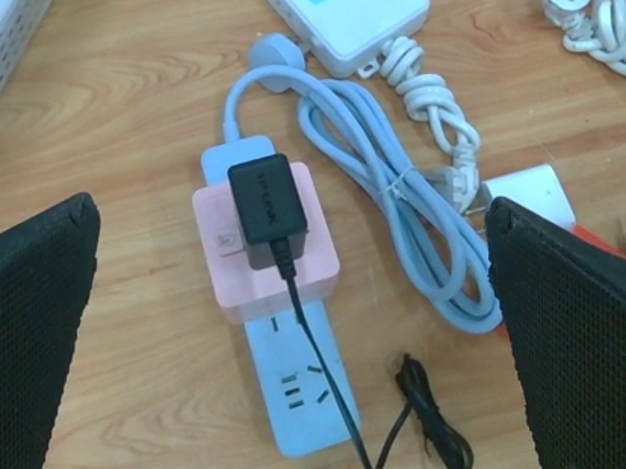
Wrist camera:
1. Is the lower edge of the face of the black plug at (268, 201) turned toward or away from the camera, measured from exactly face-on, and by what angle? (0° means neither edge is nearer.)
16° toward
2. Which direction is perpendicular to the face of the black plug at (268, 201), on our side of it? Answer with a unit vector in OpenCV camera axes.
[0.02, -0.23, -0.97]
